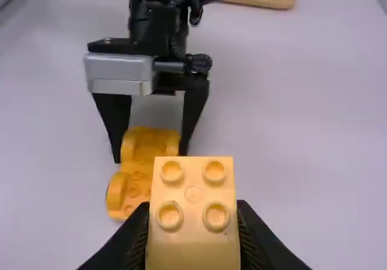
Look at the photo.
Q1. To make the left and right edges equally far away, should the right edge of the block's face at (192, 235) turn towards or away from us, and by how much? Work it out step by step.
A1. Normal (right, down, forward): x=-0.03, y=-0.45, z=-0.89
Result: Turn it away from us by 2 degrees.

